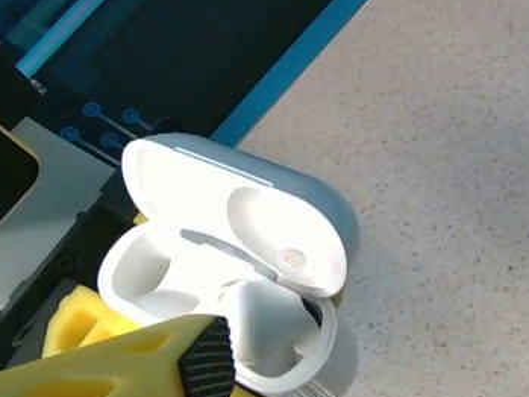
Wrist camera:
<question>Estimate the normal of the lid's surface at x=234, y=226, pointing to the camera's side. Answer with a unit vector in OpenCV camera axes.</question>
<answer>x=-0.66, y=0.38, z=-0.64</answer>
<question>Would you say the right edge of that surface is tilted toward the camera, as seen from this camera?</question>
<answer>yes</answer>
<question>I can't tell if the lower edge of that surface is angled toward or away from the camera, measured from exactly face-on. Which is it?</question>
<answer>away</answer>
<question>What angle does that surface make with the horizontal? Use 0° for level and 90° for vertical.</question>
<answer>49°</answer>
